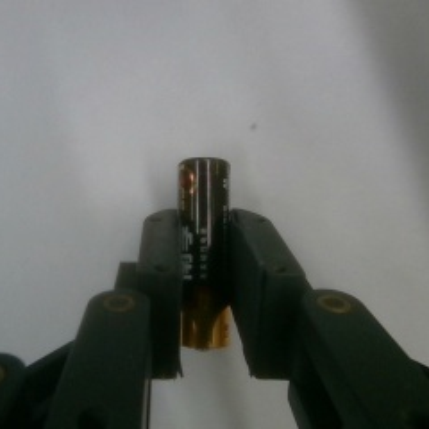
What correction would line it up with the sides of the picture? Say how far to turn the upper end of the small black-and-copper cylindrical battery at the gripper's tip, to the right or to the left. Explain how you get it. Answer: Ends: upper [204, 157]; lower [205, 349]
Result: Turn it 1 degree to the right
